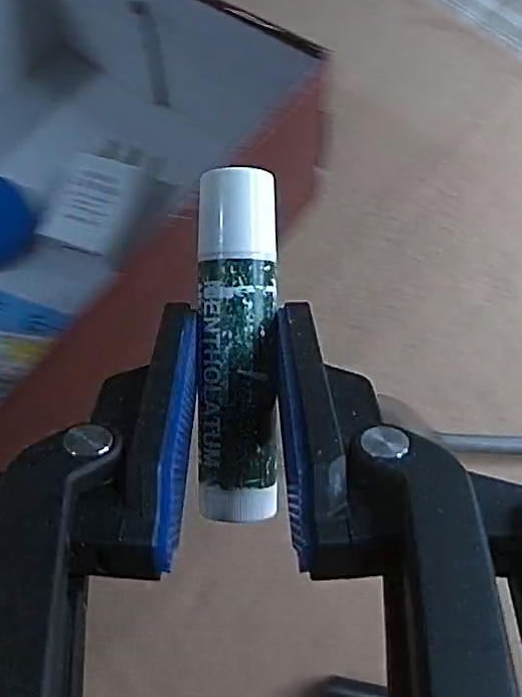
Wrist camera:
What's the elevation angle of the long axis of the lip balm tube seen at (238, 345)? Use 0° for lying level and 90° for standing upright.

16 deg

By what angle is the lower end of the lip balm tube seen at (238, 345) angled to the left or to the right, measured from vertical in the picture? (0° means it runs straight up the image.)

to the right by 1 deg

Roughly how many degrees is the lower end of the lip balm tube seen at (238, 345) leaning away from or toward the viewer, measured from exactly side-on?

0 deg

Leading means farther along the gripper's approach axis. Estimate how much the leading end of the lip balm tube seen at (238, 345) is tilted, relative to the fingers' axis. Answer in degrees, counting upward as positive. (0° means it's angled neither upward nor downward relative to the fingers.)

58

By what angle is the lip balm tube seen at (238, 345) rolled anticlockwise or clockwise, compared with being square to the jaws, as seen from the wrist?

anticlockwise by 1 deg

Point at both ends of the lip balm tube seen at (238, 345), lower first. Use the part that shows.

(239, 522) and (236, 167)

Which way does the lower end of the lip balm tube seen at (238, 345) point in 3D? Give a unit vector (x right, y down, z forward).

[0.01, 1.00, 0.00]

